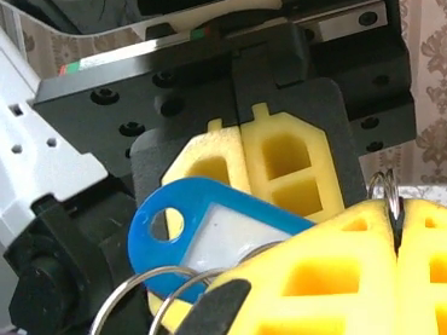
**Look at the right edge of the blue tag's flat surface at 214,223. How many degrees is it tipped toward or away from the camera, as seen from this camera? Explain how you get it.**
Normal (right, down, forward): (-0.36, -0.11, -0.93)
Result: toward by 22°

